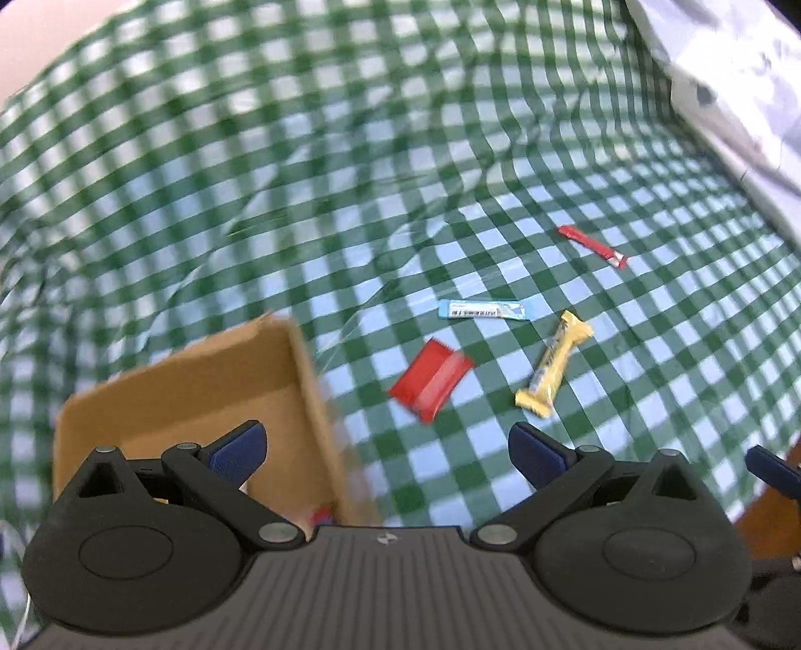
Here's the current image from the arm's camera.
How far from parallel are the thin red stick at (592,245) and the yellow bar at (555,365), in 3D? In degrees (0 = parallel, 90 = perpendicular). 83 degrees
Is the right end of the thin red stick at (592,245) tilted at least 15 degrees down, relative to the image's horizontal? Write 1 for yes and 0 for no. 1
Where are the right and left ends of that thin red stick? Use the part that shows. (625,265) and (559,225)
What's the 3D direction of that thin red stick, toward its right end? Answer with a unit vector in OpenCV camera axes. [0.72, 0.54, -0.44]
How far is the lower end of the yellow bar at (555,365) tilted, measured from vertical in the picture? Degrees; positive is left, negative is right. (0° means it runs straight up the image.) 27
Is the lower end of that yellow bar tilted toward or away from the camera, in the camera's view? toward
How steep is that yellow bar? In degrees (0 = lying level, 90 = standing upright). 5 degrees
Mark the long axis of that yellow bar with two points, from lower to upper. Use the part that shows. (528,413) and (579,316)
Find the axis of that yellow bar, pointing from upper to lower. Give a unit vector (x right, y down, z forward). [-0.57, 0.77, -0.29]
